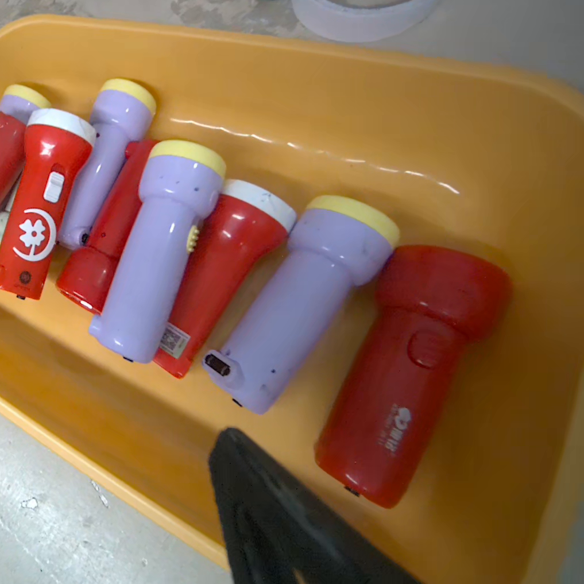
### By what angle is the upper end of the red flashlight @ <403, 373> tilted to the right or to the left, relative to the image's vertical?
23° right

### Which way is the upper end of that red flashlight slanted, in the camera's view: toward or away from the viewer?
away

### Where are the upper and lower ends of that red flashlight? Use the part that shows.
<454, 250> and <352, 492>

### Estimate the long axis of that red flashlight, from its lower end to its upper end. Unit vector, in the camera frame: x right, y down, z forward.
[0.38, -0.90, 0.23]

